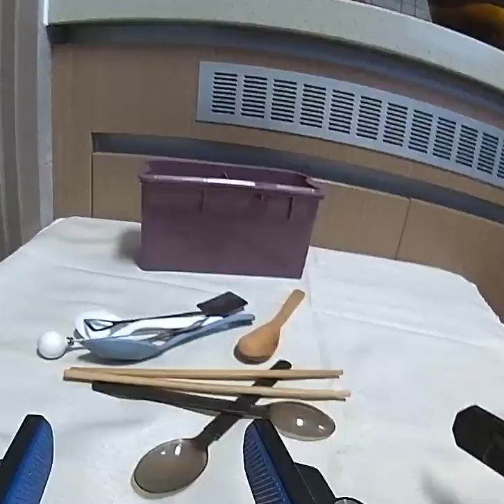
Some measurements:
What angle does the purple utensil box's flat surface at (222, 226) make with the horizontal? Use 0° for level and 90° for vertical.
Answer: 87°
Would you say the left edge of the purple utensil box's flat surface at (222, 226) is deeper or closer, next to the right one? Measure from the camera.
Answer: Closer
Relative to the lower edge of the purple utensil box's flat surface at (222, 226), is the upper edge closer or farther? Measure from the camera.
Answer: Closer
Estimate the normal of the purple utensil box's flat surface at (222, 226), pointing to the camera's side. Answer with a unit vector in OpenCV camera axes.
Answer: [0.18, 0.45, -0.88]
